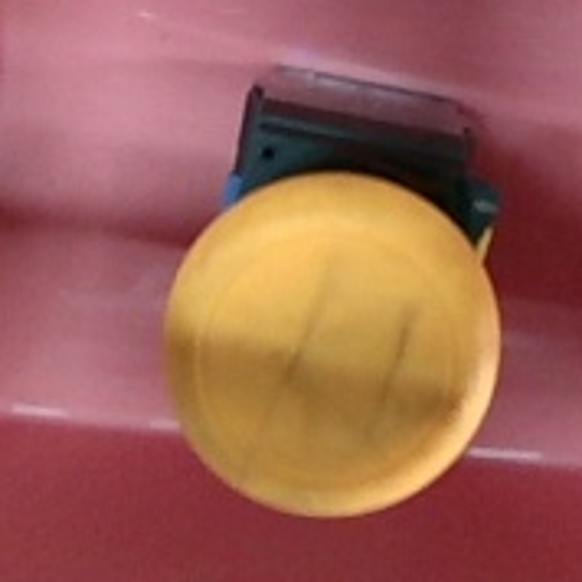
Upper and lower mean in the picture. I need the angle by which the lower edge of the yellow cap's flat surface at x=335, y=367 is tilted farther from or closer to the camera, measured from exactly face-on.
Farther from the camera by 22 degrees

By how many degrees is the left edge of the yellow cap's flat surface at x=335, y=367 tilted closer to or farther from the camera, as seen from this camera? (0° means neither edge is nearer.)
Farther from the camera by 2 degrees

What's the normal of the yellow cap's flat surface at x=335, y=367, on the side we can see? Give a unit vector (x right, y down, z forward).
x=-0.07, y=0.33, z=-0.94

